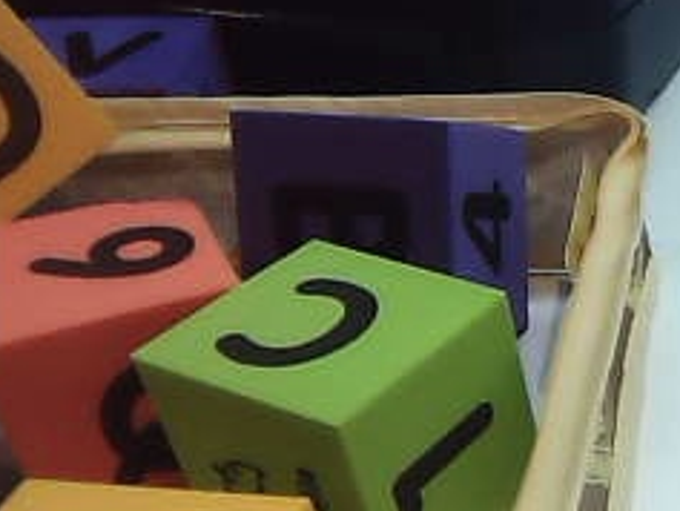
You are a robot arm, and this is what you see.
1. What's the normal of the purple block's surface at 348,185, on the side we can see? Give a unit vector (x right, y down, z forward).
(-0.38, 0.15, -0.91)
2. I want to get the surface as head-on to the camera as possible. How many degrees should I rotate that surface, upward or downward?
Turn it up by 6 degrees.
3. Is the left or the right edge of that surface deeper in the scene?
Left.
